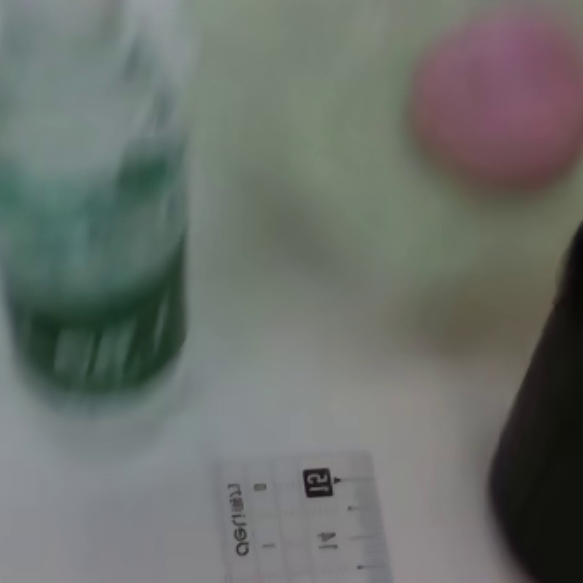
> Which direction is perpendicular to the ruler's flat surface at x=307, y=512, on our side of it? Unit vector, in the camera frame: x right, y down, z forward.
(0.07, -0.63, -0.77)
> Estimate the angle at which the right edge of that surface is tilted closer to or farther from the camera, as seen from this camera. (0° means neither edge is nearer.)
6 degrees farther from the camera
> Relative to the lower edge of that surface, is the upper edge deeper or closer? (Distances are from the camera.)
deeper
